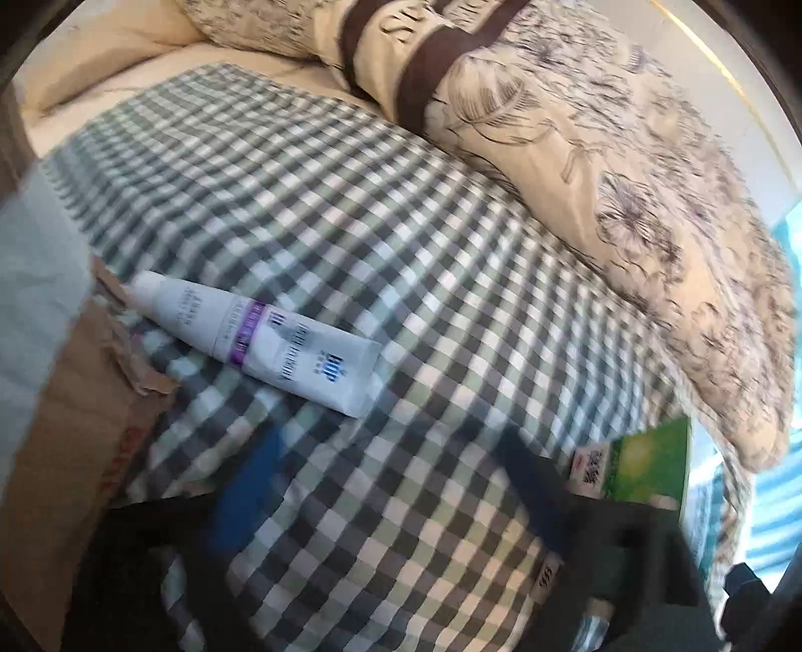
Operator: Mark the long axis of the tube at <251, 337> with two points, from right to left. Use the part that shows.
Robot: <377, 384> and <130, 285>
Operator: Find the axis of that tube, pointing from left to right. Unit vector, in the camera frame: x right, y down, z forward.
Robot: (0.91, 0.36, 0.20)
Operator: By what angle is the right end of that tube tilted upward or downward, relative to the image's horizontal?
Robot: Down by 22 degrees
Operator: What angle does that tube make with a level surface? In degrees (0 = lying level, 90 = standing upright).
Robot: 2 degrees
